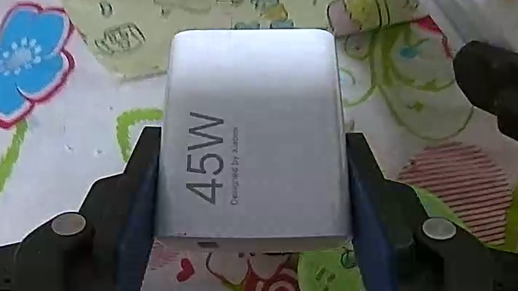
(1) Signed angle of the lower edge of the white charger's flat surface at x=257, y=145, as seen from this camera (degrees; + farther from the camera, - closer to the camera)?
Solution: -20
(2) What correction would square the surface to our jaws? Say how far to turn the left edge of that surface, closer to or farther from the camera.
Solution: Turn it closer to the camera by 2°
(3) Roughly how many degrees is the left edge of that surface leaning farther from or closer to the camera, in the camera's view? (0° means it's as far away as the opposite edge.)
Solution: 0°
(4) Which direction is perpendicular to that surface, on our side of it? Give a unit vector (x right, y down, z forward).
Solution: [0.00, -0.34, -0.94]
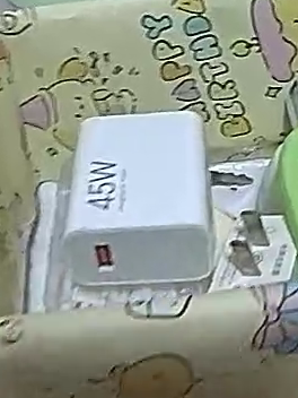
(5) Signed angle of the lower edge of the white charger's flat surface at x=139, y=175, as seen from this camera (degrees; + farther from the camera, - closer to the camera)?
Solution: -45
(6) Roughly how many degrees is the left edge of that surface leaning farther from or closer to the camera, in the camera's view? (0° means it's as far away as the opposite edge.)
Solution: Farther by 6°
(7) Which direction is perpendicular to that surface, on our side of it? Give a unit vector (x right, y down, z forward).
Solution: [-0.07, -0.69, -0.72]
